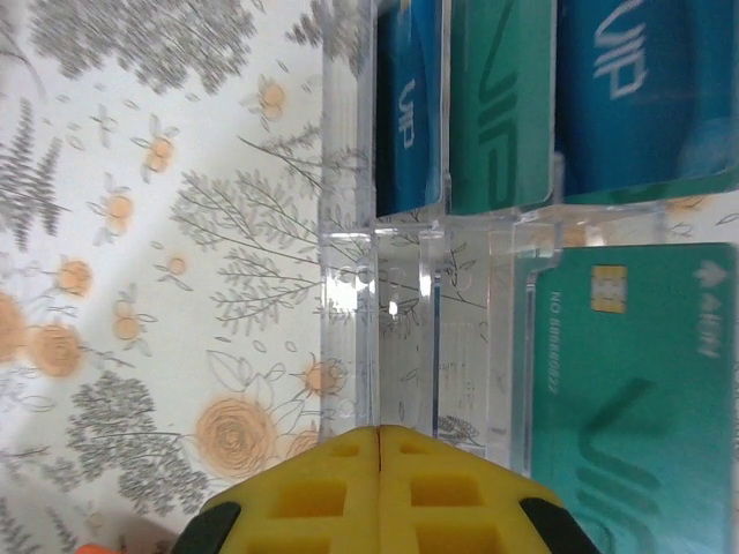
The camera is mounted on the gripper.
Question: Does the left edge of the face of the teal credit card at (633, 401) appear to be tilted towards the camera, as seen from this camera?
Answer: No.

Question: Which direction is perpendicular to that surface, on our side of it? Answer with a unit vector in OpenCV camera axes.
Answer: (-0.86, -0.01, -0.52)

